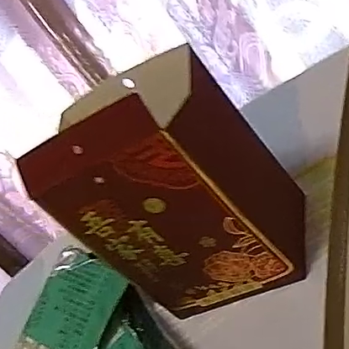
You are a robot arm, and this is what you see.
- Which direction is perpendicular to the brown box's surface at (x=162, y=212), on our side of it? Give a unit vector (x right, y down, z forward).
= x=-0.16, y=0.74, z=-0.65
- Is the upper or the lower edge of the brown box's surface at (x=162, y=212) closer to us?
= The upper edge
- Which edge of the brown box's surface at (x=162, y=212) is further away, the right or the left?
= The left edge
